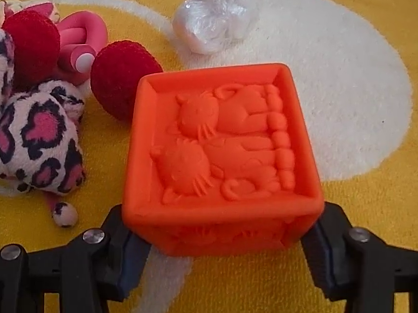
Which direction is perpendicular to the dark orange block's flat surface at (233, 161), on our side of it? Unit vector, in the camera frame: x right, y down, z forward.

[-0.11, -0.48, -0.87]

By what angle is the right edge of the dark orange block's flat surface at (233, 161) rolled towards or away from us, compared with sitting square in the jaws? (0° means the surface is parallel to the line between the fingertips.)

towards by 4°

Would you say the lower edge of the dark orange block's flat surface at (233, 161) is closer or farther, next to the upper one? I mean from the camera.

closer

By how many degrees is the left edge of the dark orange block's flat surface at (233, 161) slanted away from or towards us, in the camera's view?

away by 3°

